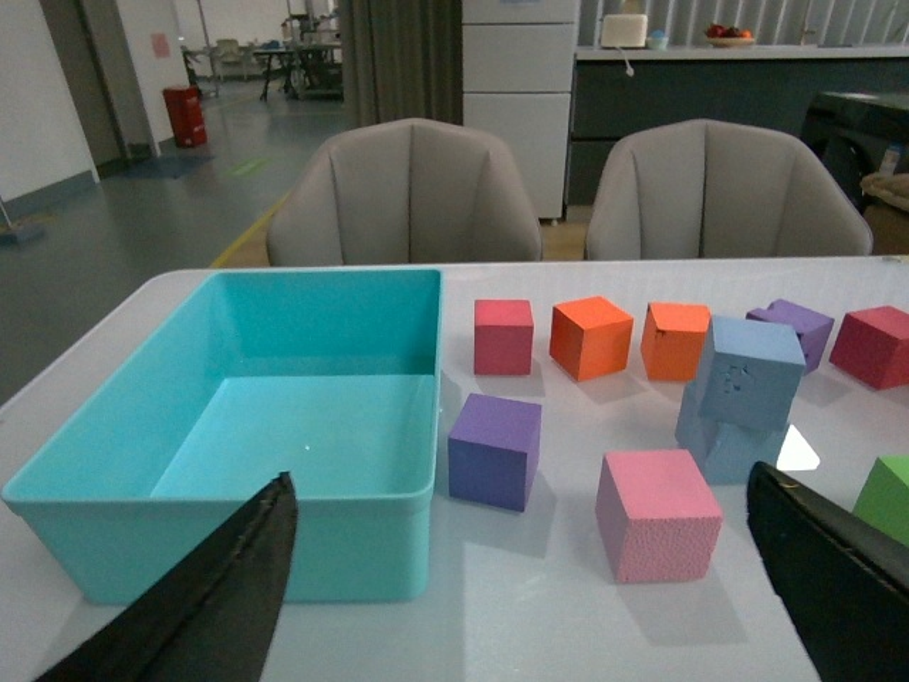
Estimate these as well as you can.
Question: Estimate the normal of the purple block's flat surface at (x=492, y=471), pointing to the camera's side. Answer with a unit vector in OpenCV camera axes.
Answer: x=-0.28, y=0.50, z=-0.82

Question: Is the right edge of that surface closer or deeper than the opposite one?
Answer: closer

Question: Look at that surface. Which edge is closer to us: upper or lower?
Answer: upper

